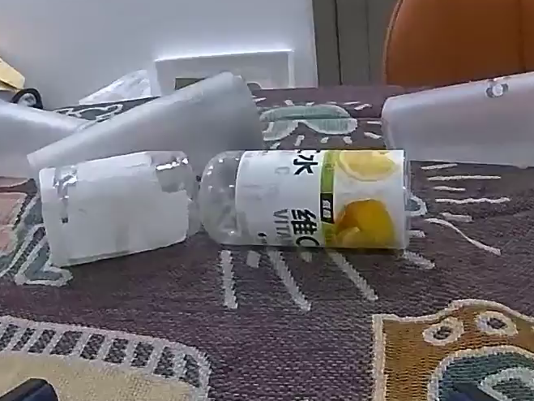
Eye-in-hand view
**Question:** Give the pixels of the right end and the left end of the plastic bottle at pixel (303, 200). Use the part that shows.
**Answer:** (408, 198) and (198, 203)

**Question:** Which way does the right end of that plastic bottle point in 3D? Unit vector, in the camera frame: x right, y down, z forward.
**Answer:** x=0.97, y=-0.03, z=-0.26

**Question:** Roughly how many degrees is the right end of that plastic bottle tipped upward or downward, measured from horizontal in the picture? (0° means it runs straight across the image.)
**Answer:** Upward by 1 deg

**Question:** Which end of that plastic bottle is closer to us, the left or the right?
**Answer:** The right end

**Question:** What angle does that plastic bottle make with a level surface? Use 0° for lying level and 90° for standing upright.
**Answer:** 3 deg

